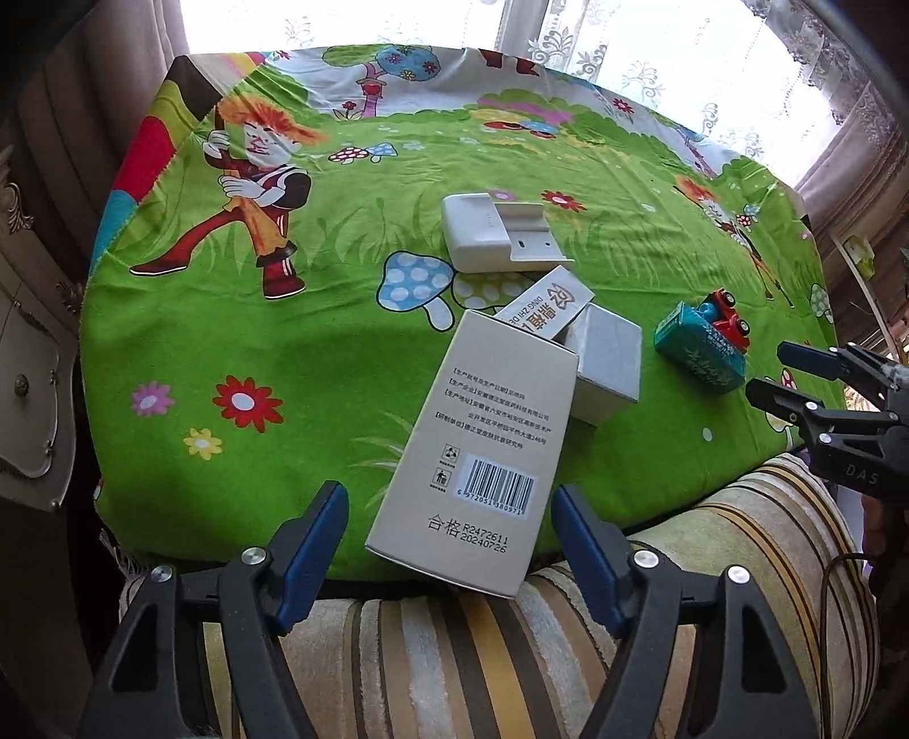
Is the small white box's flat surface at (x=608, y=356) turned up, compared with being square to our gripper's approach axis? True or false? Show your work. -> Normal (right, down, forward): (0.14, -0.42, -0.90)
Fingers: (-0.03, -0.20, 0.98)
Result: true
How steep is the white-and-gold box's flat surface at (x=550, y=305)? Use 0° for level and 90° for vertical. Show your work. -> Normal (right, down, forward): (0.17, -0.45, -0.87)
Up: (0.15, -0.47, -0.87)
Result: 2 degrees
